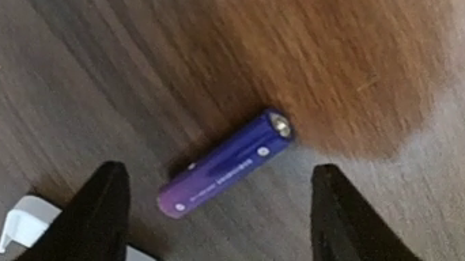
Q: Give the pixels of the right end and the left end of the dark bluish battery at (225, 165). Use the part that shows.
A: (288, 120) and (159, 208)
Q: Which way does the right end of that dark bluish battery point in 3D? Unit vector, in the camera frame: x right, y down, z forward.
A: x=0.72, y=-0.54, z=-0.44
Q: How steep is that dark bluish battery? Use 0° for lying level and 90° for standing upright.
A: 4 degrees.
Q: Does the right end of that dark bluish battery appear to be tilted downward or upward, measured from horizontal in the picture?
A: Up.
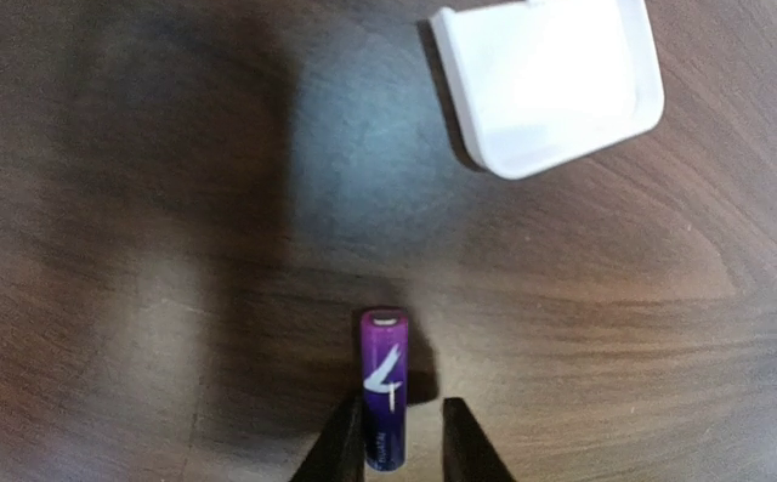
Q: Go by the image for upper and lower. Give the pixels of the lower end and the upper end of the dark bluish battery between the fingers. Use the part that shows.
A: (385, 471) and (385, 308)
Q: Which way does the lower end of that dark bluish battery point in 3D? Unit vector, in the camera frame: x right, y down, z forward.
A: x=-0.01, y=0.98, z=0.22
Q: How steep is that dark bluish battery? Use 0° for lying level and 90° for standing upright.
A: 3 degrees.
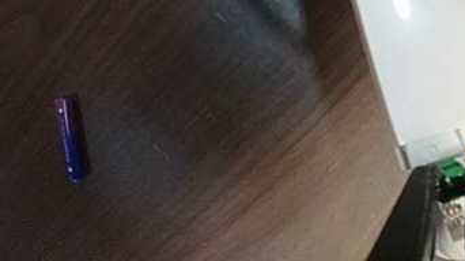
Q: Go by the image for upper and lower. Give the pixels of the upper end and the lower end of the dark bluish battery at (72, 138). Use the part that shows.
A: (65, 95) and (82, 181)
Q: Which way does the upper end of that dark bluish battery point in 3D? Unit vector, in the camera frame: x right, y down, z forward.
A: x=-0.19, y=-0.98, z=-0.11
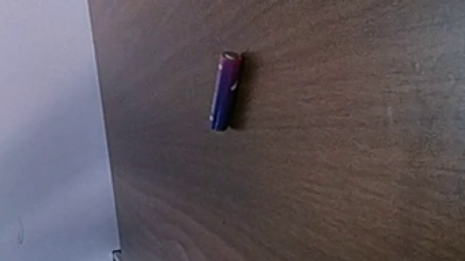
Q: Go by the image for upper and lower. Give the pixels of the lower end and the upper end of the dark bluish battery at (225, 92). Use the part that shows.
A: (218, 132) and (232, 51)
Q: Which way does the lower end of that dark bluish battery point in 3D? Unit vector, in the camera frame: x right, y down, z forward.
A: x=-0.19, y=0.83, z=0.53
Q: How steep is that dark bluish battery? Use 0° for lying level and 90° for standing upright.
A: 1 degree.
